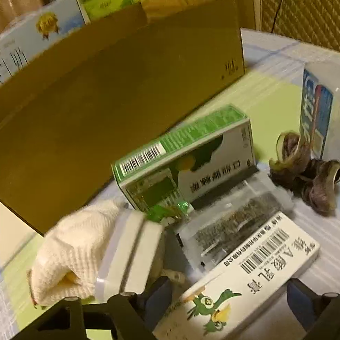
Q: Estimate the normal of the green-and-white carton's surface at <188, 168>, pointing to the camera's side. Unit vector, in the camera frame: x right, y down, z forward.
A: (0.34, 0.53, -0.77)
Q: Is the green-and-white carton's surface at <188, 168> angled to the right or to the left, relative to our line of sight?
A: Right
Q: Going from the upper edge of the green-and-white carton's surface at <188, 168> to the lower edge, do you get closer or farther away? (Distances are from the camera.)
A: Farther away
